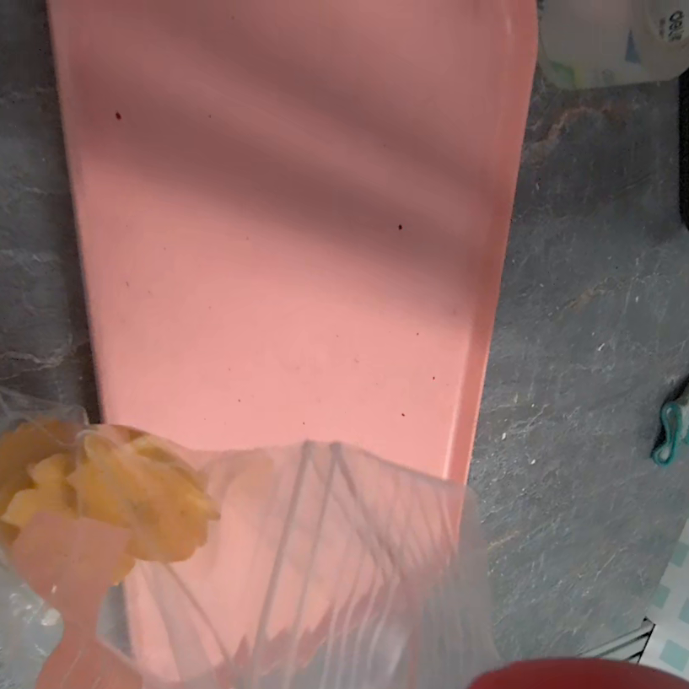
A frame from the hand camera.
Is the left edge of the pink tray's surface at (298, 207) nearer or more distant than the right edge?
nearer
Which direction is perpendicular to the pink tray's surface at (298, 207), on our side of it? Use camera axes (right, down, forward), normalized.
x=0.65, y=0.21, z=-0.73
